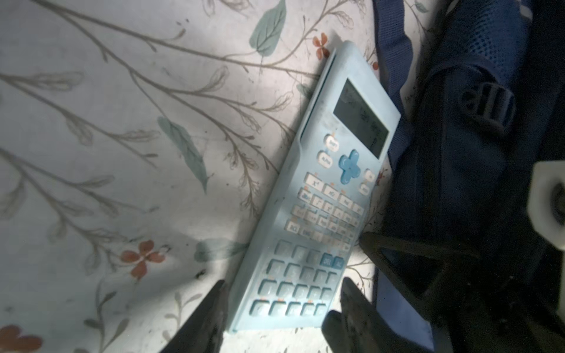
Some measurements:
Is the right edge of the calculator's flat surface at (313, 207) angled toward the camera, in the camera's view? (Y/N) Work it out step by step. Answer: Normal (right, down, forward): [0.54, 0.15, -0.83]
Result: N
